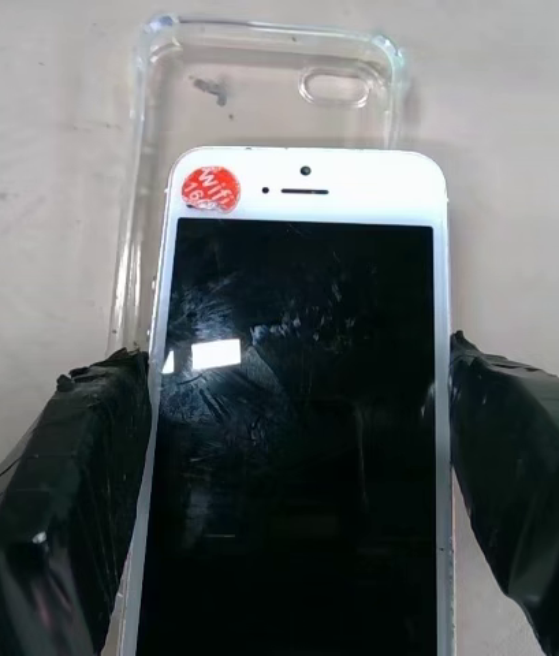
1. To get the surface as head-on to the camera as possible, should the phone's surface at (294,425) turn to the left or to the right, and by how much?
Turn it left by 4°.
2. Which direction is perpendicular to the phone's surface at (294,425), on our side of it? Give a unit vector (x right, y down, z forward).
(0.04, -0.21, -0.98)
